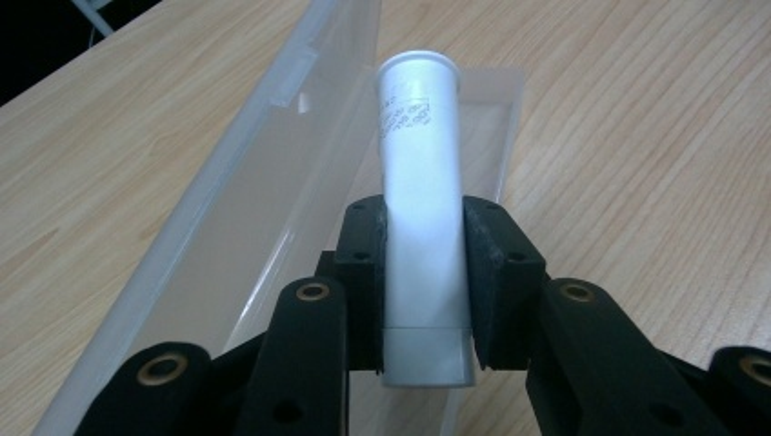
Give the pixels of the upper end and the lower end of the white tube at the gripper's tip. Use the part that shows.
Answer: (417, 51) and (434, 386)
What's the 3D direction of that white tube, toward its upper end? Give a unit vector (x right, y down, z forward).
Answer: [-0.01, -0.94, 0.35]
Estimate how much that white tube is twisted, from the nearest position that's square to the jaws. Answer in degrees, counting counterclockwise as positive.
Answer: 1
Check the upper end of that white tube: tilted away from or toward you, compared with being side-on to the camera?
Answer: away
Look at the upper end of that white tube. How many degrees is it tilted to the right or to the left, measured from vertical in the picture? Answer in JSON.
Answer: {"direction": "left", "degrees": 3}
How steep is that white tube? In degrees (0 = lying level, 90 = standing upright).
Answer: 12°
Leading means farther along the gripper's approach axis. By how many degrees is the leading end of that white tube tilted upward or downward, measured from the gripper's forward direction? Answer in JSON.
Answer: {"direction": "up", "degrees": 52}
